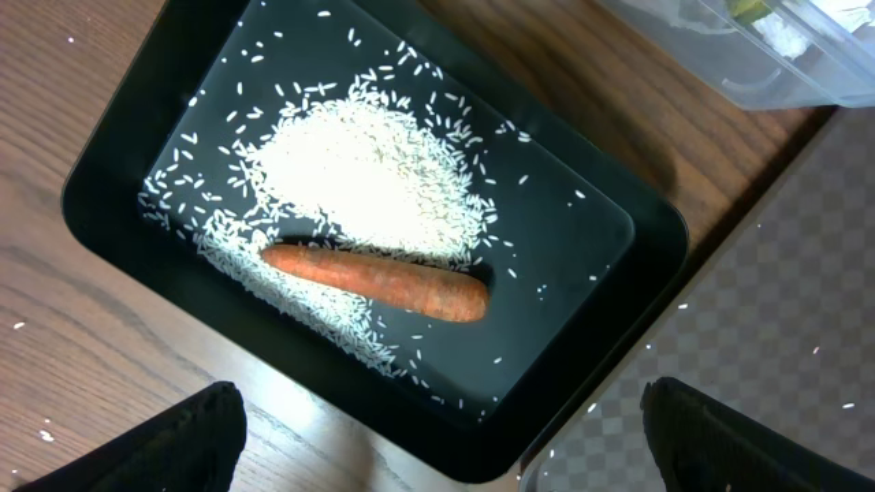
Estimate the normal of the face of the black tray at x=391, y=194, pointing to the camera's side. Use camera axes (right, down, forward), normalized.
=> (0.00, 0.19, -0.98)
